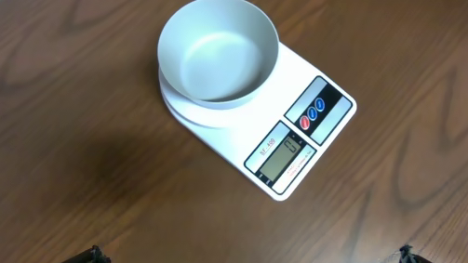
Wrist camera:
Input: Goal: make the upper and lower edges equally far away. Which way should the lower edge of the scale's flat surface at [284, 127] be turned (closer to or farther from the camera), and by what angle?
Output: Turn it farther from the camera by 16 degrees.
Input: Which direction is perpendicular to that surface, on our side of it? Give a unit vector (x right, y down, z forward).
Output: [0.01, -0.27, -0.96]
